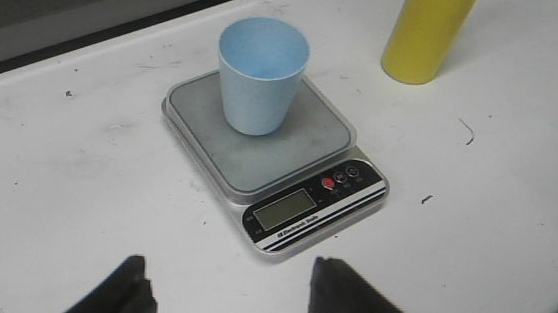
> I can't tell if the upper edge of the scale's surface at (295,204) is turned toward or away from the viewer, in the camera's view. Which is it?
away
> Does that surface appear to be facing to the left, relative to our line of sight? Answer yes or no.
no
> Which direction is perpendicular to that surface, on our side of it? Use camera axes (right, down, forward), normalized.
x=0.22, y=-0.52, z=-0.82
